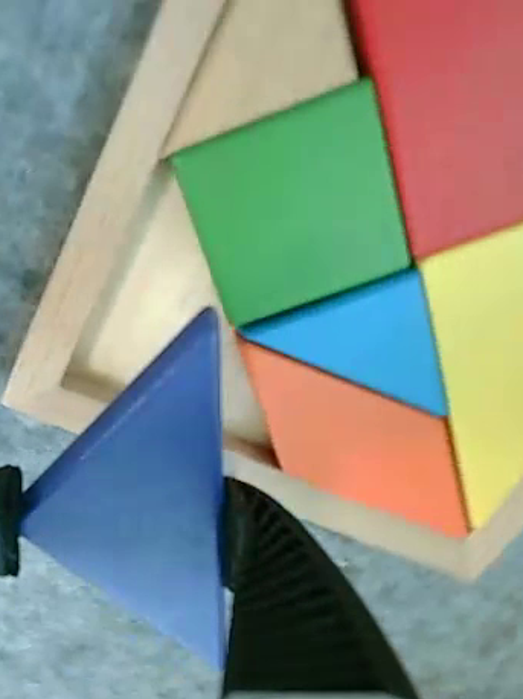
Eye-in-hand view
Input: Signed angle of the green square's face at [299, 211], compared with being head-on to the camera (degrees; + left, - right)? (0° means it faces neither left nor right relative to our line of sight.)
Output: -15
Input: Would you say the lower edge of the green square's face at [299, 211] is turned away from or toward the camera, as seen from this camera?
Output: Away.
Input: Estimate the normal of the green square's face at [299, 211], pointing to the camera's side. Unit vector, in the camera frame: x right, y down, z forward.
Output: (0.20, 0.42, -0.88)
